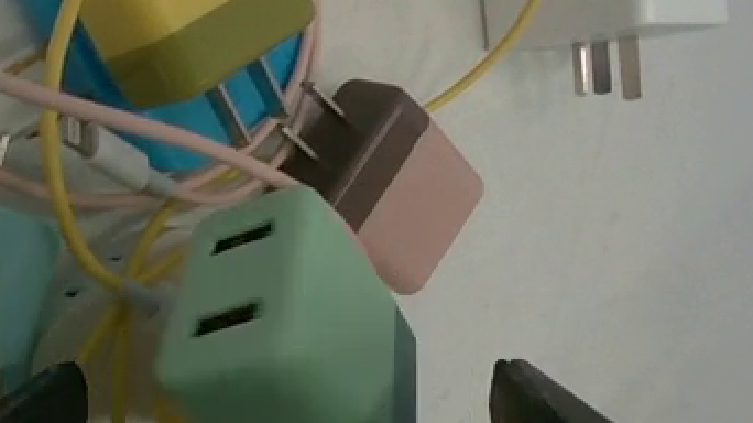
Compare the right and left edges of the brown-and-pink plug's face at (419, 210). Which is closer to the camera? left
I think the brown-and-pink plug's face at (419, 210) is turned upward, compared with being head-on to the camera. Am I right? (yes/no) no
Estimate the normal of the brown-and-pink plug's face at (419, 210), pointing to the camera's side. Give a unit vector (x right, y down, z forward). x=0.67, y=0.20, z=-0.72
